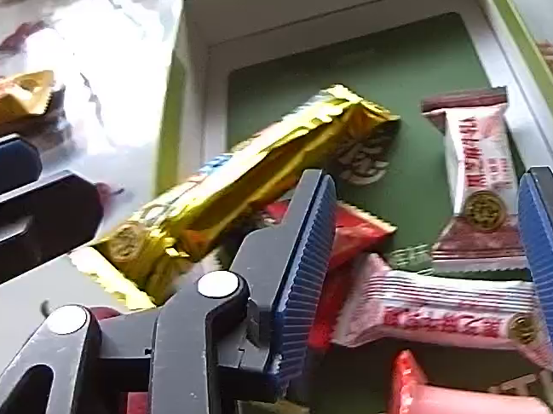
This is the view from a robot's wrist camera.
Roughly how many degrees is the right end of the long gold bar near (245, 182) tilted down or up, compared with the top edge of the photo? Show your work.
Ends: right (376, 86); left (115, 276)
Result: up by 36 degrees

